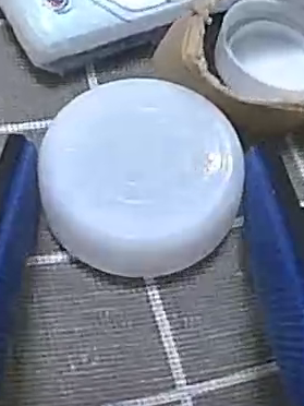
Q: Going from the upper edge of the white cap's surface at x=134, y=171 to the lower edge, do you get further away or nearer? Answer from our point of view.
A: nearer
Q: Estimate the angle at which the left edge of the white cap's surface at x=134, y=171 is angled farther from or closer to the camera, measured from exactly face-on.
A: closer by 1 deg
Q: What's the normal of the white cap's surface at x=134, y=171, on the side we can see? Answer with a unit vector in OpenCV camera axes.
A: (0.04, -0.33, -0.94)
